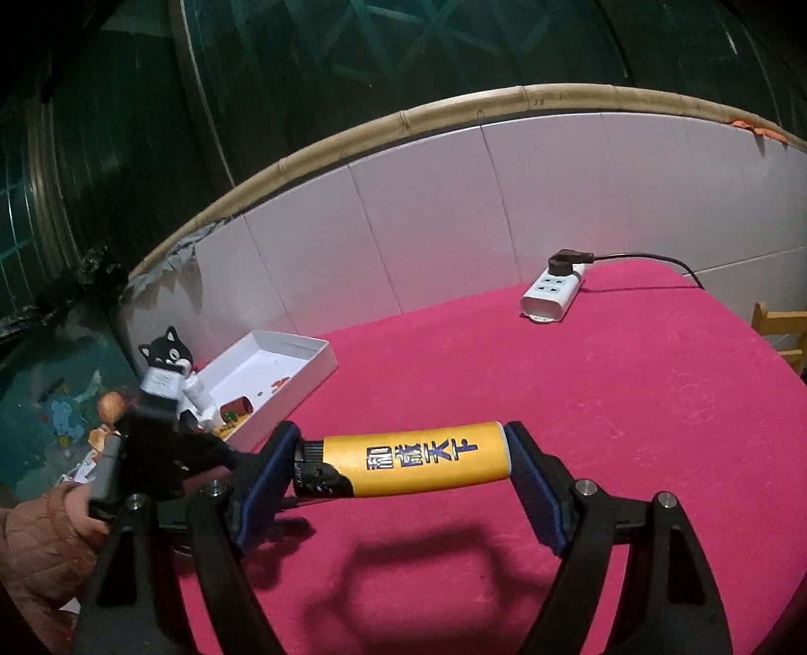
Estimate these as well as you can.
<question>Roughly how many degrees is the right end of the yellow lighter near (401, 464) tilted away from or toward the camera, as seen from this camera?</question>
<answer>Away by 2°.</answer>
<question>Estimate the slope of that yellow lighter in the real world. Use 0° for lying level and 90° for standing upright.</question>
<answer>18°.</answer>
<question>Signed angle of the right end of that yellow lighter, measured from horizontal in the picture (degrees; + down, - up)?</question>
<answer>-4</answer>
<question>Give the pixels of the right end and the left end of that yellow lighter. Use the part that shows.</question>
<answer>(509, 450) and (293, 467)</answer>
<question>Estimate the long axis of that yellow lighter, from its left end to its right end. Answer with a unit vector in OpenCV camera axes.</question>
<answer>x=1.00, y=-0.06, z=0.06</answer>
